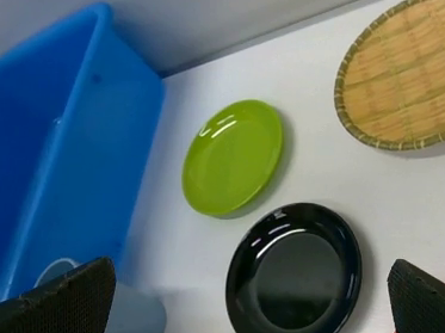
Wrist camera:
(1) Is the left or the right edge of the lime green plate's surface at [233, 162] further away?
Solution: The left edge.
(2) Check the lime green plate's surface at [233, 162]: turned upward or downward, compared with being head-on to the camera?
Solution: Up.
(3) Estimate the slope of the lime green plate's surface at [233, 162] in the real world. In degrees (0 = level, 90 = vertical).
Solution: 1 deg.
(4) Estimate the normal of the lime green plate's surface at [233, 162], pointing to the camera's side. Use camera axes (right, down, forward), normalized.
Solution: [-0.63, -0.42, -0.66]
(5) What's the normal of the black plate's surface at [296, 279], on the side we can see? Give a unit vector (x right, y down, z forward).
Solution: [-0.64, -0.44, -0.63]
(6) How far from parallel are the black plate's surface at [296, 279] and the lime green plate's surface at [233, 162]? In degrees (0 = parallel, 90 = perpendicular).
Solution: 2 deg.
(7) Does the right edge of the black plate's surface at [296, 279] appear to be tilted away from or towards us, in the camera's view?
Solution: Towards.
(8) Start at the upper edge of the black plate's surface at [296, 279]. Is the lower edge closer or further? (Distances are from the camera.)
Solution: Closer.
